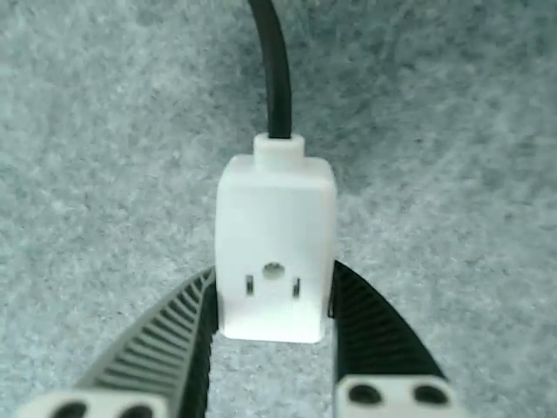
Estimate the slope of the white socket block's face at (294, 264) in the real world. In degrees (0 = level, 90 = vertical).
5°.
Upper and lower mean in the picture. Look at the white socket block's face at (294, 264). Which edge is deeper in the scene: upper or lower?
Lower.
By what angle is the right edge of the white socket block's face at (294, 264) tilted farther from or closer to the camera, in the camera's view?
1° closer.
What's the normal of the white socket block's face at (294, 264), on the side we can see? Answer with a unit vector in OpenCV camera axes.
(-0.05, 0.32, -0.94)
